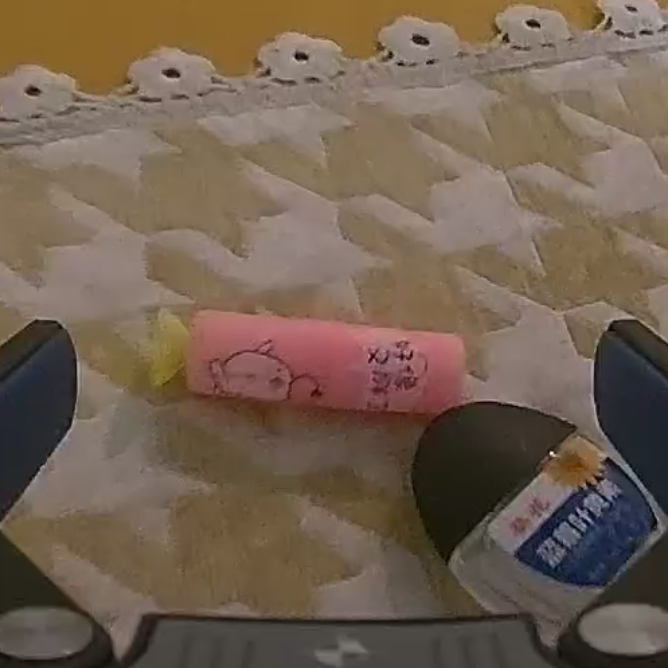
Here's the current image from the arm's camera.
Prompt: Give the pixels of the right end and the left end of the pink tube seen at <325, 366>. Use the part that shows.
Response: <464, 377> and <186, 351>

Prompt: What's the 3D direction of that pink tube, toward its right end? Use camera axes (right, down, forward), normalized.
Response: (1.00, 0.09, 0.03)

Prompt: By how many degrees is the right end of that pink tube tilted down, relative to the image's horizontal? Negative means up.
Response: 5

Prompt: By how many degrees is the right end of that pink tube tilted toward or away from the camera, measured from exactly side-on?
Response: away by 1 deg

